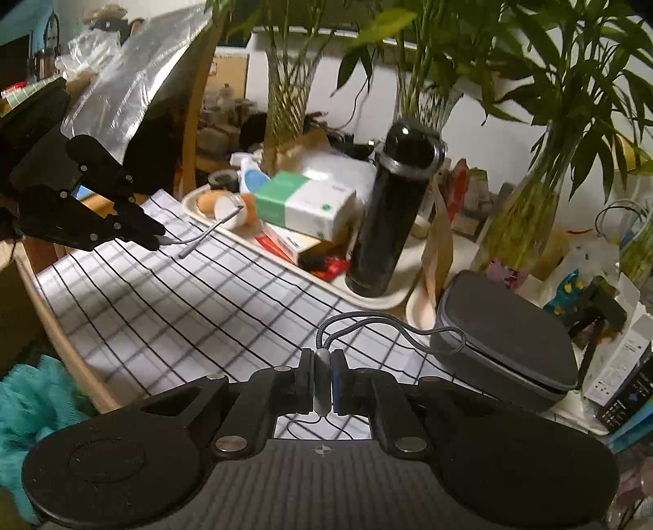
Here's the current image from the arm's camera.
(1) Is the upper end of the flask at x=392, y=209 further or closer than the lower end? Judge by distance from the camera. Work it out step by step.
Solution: Ends: upper x=422, y=122; lower x=360, y=296
Axis, lower to upper (right, down, forward): [0.18, -0.73, -0.65]
Result: Closer.
